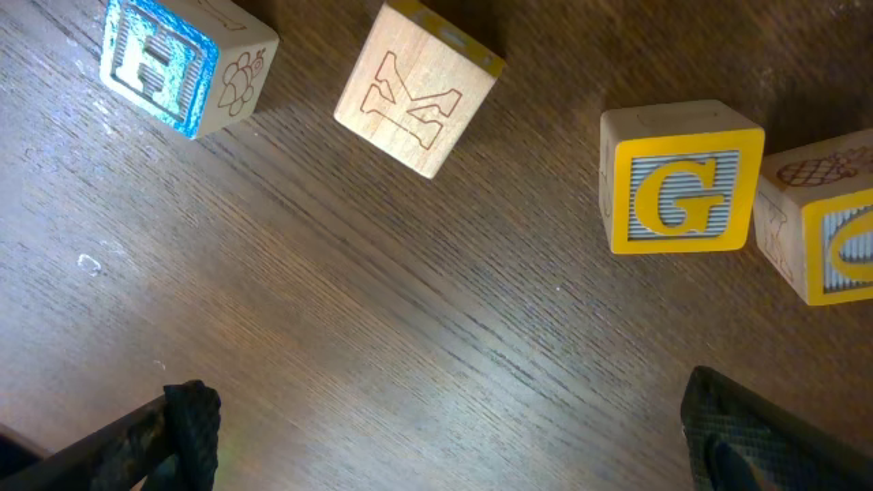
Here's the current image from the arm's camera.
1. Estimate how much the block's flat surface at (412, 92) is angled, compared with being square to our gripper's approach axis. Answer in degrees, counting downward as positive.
2
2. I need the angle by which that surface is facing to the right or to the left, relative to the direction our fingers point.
left by 11 degrees
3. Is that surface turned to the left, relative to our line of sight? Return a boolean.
true
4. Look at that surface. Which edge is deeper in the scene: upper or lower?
lower
